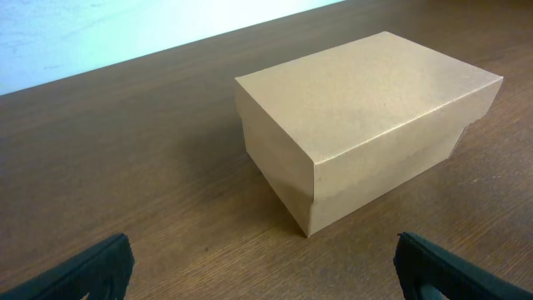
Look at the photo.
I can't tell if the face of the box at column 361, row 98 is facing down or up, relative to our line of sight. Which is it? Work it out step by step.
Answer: Normal (right, down, forward): [-0.06, -0.71, -0.70]
Result: Up
